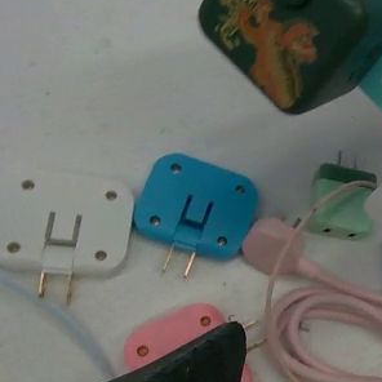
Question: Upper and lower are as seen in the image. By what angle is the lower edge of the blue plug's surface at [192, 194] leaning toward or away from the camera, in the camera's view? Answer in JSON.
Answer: {"direction": "toward", "degrees": 18}

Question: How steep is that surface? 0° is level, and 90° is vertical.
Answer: 0°

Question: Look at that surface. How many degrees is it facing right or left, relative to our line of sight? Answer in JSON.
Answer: {"direction": "right", "degrees": 1}

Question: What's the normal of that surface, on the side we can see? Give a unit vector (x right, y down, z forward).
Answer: (0.02, -0.32, -0.95)

